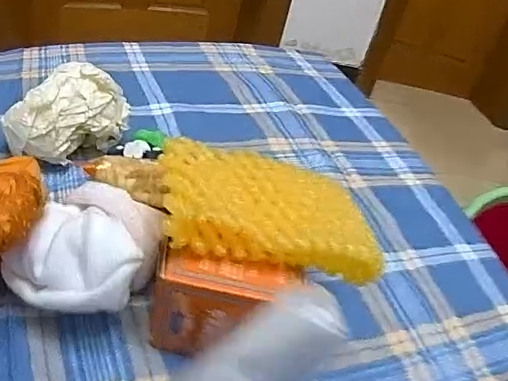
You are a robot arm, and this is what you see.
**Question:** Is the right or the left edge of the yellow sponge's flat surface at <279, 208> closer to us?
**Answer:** The left edge.

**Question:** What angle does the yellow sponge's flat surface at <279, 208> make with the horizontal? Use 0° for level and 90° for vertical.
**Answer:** 7°.

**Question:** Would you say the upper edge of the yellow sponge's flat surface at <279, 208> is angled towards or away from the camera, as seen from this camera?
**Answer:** Away from the camera.

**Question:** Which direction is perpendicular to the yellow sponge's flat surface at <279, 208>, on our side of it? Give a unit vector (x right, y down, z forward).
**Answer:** (0.32, -0.78, -0.54)

